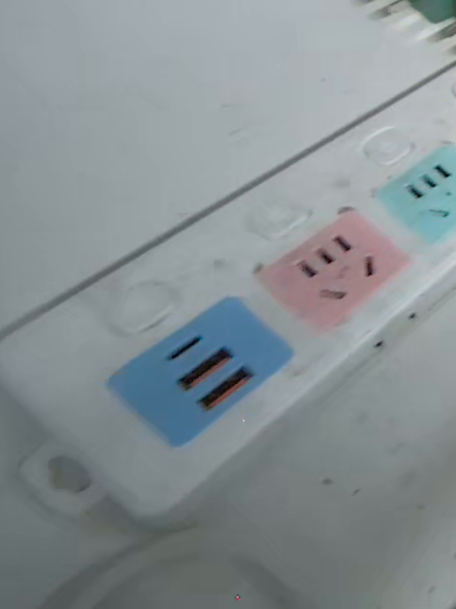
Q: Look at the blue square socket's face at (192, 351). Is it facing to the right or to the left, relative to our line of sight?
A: left
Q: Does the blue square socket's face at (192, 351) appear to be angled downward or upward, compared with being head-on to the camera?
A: up
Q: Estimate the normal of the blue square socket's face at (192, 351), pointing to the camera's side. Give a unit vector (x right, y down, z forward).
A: x=-0.23, y=-0.40, z=-0.89
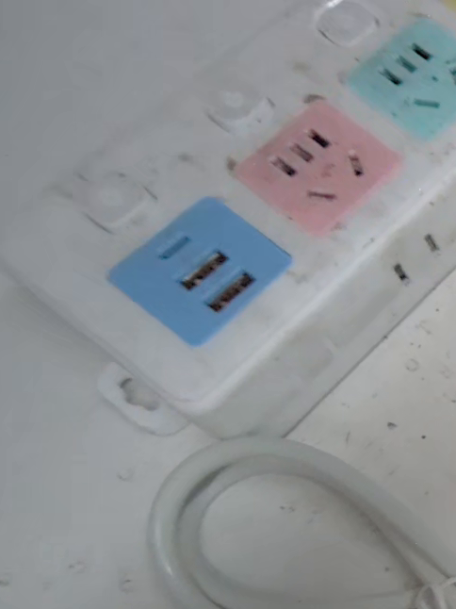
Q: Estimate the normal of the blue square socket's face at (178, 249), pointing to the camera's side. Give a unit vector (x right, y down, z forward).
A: x=-0.48, y=-0.53, z=-0.70
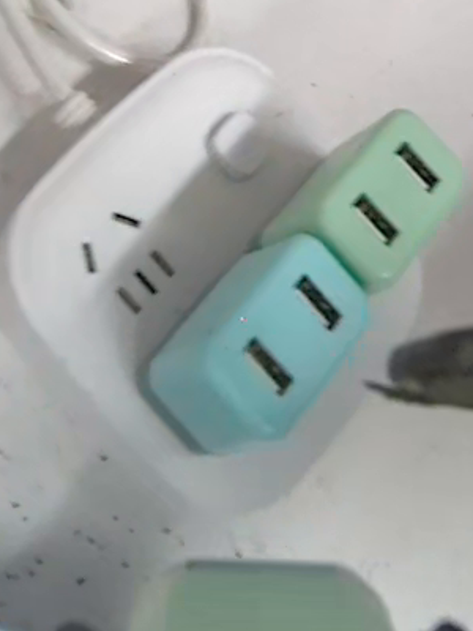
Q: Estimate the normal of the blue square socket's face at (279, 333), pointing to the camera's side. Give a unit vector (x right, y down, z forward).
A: x=0.40, y=-0.11, z=-0.91
